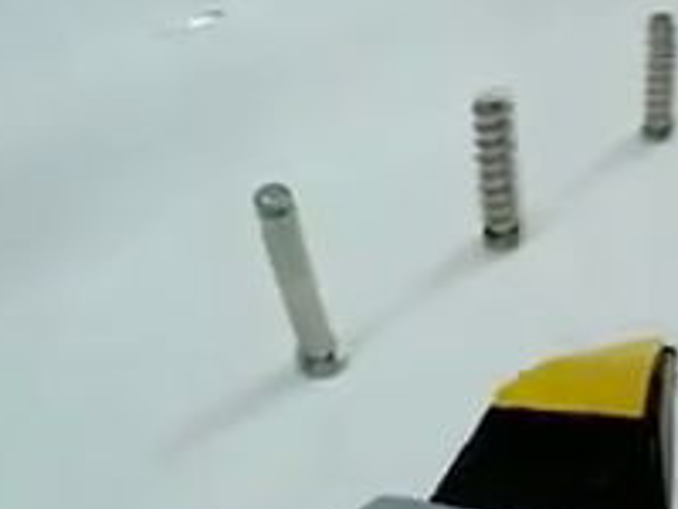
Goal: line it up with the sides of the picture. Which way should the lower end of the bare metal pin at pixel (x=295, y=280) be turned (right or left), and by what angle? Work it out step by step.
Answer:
Ends: lower (x=327, y=375); upper (x=271, y=183)
Result: Turn it left by 16 degrees.
